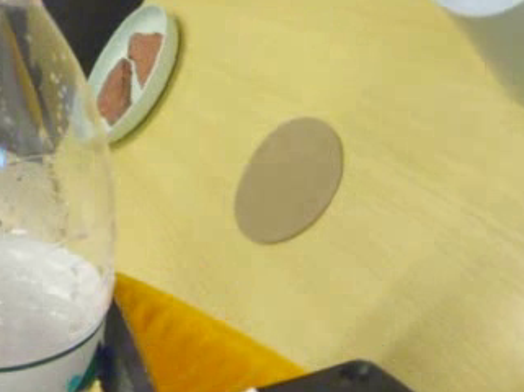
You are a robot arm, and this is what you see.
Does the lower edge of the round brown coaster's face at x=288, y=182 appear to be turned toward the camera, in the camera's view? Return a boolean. True
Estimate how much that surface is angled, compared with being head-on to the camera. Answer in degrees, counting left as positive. 41
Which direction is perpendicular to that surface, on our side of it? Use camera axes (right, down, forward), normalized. (-0.63, -0.38, -0.68)
